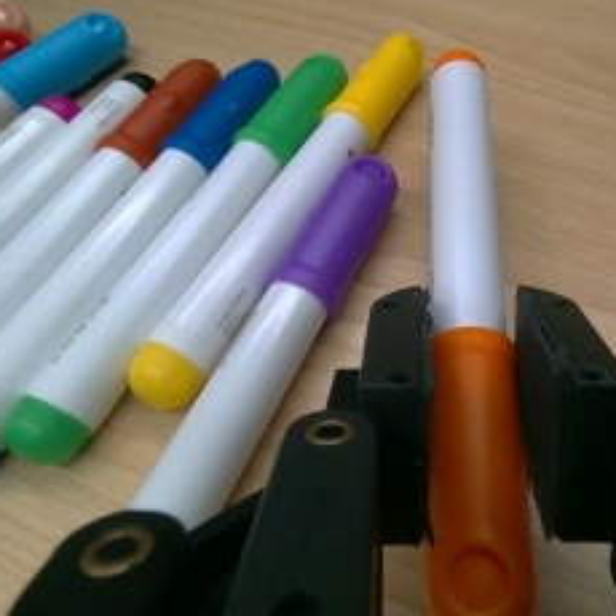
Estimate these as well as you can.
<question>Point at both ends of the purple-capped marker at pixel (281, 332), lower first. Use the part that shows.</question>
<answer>(168, 524) and (382, 160)</answer>
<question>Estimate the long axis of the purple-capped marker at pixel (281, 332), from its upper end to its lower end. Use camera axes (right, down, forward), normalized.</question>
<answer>x=-0.45, y=0.80, z=-0.39</answer>
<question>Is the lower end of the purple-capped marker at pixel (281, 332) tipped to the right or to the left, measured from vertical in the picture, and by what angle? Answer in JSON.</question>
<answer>{"direction": "left", "degrees": 31}</answer>
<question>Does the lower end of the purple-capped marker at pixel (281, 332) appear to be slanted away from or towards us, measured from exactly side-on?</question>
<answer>Towards.</answer>
